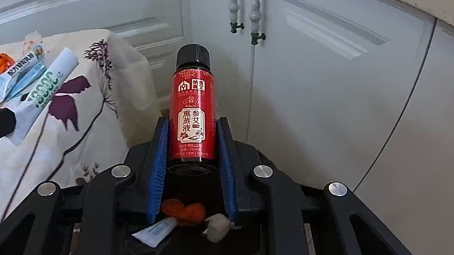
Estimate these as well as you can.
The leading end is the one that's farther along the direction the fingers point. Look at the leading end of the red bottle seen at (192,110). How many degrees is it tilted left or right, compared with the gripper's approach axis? Right by 1°.
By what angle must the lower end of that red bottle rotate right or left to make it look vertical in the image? Turn it right by 1°.
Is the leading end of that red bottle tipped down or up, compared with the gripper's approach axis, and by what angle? Up by 36°.
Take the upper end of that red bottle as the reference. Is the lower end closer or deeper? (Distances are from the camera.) Closer.
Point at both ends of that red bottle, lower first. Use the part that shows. (192,175) and (193,44)
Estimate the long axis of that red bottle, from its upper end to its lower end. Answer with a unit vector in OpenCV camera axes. x=0.06, y=0.91, z=-0.40
